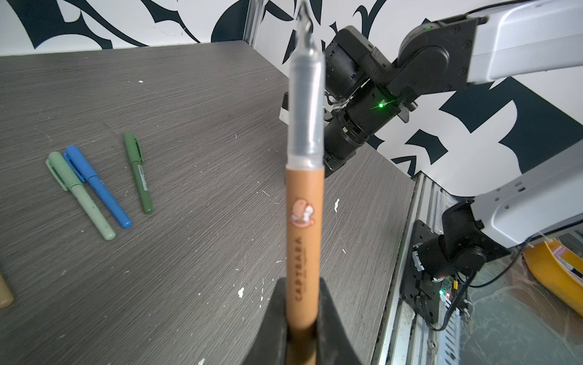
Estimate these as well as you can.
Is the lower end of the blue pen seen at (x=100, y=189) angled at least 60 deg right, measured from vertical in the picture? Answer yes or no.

No.

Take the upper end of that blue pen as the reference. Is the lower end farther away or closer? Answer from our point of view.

Closer.

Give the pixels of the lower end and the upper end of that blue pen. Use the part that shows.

(x=129, y=226) and (x=65, y=147)

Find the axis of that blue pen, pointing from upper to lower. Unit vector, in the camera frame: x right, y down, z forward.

(0.73, 0.67, -0.15)

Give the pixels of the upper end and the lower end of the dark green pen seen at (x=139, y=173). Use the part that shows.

(x=128, y=132) and (x=149, y=213)

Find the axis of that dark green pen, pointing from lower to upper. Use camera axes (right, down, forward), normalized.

(-0.49, -0.80, 0.36)

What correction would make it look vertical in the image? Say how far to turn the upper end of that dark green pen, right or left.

Turn it right by 14 deg.

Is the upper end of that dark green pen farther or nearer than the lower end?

Farther.

